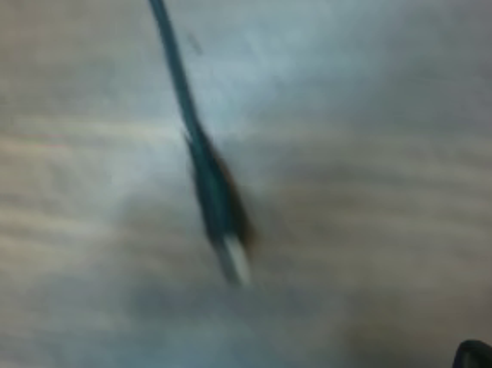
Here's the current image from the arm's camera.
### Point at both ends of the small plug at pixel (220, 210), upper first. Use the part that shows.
(199, 137) and (242, 285)

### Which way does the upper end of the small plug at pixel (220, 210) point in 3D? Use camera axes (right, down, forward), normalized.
(-0.28, -0.96, -0.08)

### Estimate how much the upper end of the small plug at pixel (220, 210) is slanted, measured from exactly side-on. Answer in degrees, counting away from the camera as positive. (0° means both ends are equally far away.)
-7

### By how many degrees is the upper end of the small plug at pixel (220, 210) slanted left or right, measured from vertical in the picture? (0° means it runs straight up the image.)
16° left.

